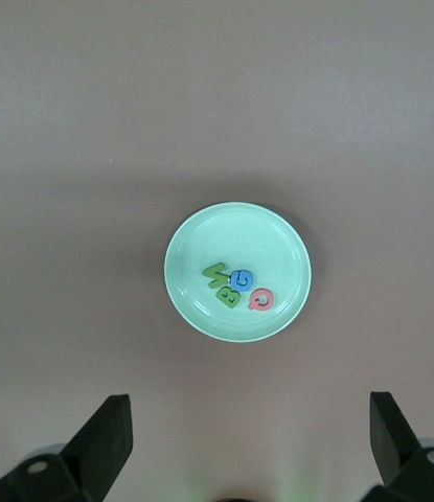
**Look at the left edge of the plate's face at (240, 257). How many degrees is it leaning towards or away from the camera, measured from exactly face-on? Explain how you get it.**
Normal (right, down, forward): (-0.18, 0.24, -0.95)
Result: Away by 8°

